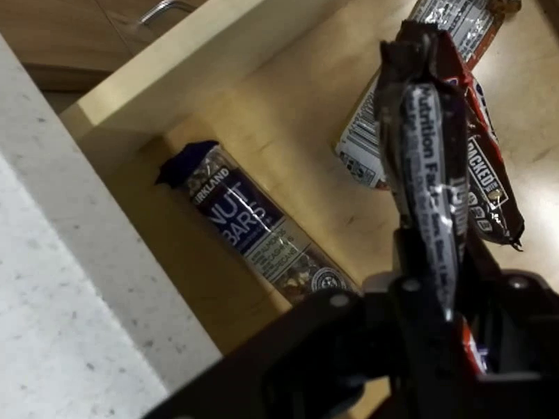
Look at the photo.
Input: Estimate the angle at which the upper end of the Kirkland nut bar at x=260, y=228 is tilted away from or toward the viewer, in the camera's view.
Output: Away from the viewer by 3 degrees.
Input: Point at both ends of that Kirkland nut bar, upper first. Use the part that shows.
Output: x=183, y=146 and x=334, y=308
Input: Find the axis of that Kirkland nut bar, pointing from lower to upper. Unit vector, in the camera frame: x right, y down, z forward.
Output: (-0.68, -0.73, 0.05)
